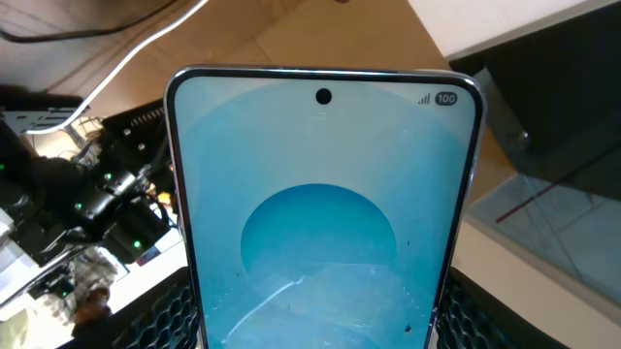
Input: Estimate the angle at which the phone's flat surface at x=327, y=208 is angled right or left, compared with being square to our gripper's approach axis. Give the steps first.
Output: Normal (right, down, forward): (-0.03, 0.37, -0.93)
Fingers: (0.01, -0.44, 0.90)
Result: 1 deg left.
